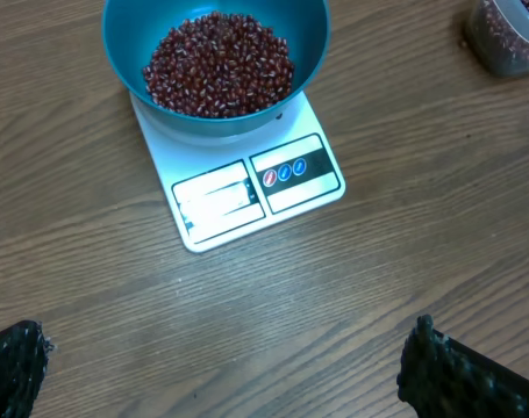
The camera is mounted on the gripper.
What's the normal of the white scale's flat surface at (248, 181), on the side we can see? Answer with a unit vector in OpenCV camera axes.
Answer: x=0.15, y=-0.16, z=-0.98
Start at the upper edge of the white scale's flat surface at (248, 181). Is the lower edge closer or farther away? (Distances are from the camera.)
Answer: Closer.
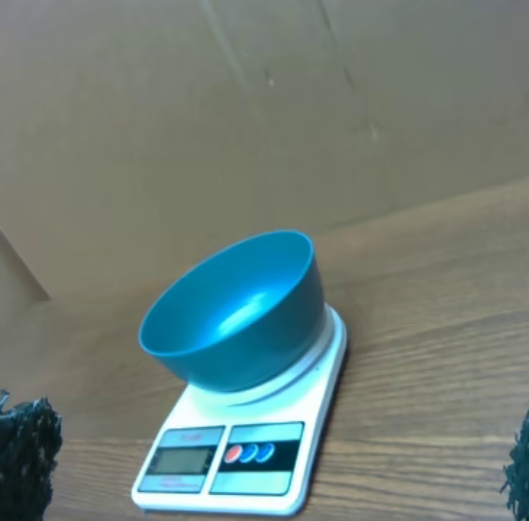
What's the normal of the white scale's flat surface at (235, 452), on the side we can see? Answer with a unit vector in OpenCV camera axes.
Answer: x=-0.48, y=-0.74, z=-0.47
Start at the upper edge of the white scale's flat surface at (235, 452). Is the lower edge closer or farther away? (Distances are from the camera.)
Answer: Closer.
